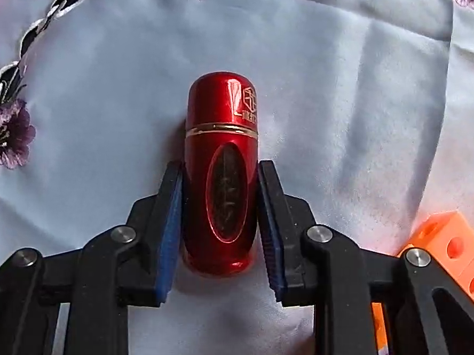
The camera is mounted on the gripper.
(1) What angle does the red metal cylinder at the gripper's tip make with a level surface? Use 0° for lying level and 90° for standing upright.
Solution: 3 degrees
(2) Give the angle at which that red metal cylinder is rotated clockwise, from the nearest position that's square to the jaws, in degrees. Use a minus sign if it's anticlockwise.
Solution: 6
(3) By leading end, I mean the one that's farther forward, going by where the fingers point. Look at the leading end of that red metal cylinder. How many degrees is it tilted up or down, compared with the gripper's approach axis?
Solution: 53 degrees up
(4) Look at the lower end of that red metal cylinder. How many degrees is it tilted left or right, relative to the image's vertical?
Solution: 5 degrees left
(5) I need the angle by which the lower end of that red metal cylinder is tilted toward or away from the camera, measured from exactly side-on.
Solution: 8 degrees toward
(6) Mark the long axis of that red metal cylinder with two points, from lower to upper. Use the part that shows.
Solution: (211, 274) and (228, 72)
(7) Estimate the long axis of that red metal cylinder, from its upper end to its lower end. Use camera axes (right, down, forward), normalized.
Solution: [-0.07, 0.99, -0.12]
